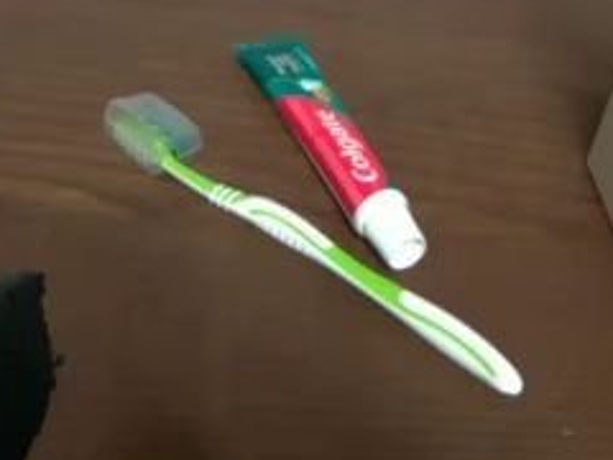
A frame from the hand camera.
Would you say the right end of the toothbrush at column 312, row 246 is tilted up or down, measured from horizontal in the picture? down
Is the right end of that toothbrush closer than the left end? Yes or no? yes
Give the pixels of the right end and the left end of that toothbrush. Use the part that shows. column 525, row 382 and column 104, row 111
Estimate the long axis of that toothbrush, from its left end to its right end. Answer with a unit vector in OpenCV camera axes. (0.79, 0.50, -0.36)
